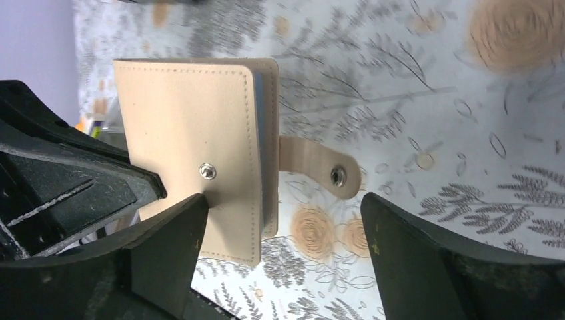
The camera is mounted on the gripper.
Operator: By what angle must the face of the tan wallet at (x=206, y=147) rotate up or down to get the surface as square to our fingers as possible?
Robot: Turn it down by 29 deg.
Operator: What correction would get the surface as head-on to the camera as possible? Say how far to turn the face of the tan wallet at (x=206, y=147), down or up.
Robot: Turn it up by 21 deg.
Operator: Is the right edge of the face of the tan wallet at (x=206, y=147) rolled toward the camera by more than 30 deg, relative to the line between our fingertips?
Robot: Nope.
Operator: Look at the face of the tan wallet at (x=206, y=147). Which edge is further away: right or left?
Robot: Left.
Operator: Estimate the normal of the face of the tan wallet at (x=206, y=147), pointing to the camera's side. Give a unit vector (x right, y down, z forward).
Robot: x=-0.25, y=0.35, z=-0.90
